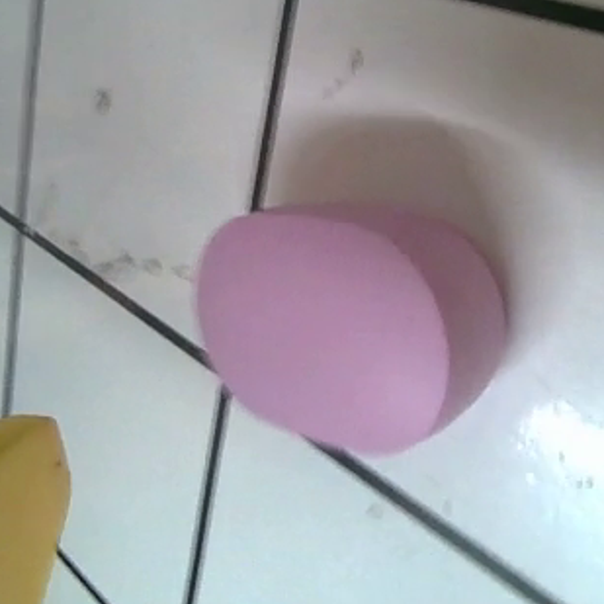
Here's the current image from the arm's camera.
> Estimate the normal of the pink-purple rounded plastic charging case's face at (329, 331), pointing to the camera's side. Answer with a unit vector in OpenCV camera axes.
(-0.64, 0.23, -0.73)
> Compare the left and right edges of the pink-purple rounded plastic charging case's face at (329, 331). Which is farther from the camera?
Left.
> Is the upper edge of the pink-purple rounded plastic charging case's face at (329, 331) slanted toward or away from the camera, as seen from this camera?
Toward.
